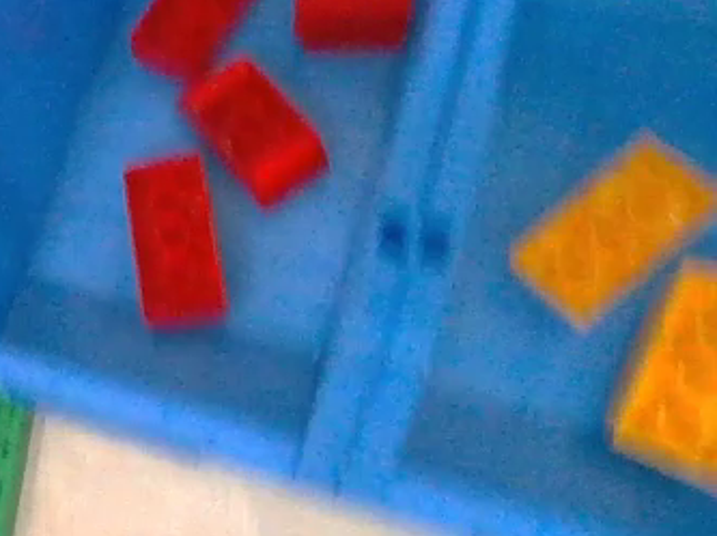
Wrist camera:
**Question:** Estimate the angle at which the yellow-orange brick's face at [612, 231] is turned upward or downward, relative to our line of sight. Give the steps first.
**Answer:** Normal (right, down, forward): x=0.09, y=-0.32, z=-0.94
Result: 22° up

